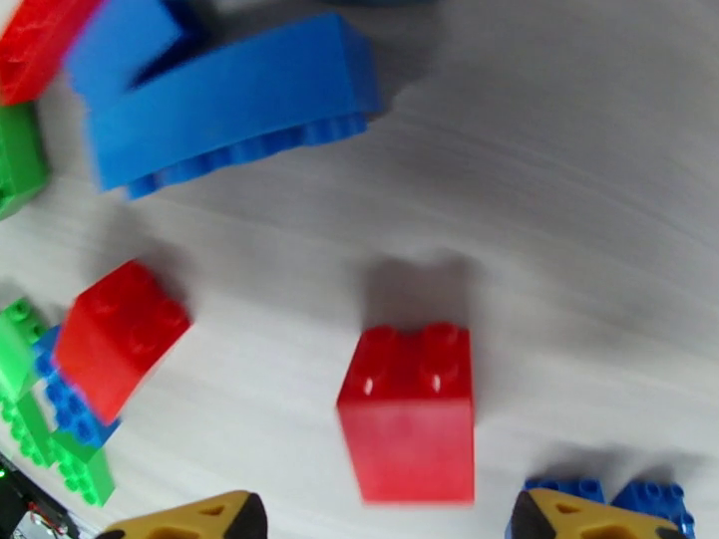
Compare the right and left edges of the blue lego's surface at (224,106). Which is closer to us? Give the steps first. Normal (right, down, forward): [-0.20, 0.39, -0.90]
Result: the right edge
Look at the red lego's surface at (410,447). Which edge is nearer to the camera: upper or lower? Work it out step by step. Normal (right, down, forward): [-0.18, 0.34, -0.92]
Result: the upper edge
